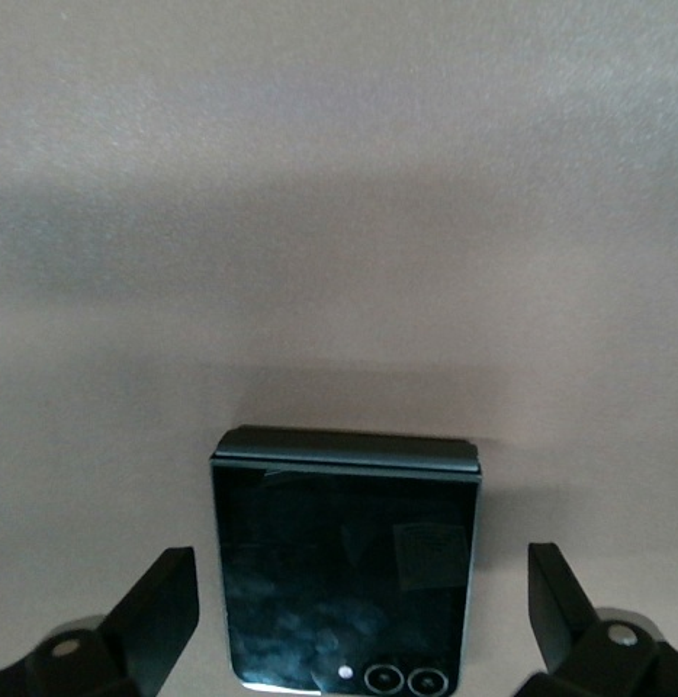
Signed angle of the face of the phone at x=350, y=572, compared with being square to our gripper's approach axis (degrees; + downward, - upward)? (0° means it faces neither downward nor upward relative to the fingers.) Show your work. Normal (right, down, forward): [-0.15, 0.31, -0.94]
Fingers: [0.10, -0.11, 0.99]
Result: 12
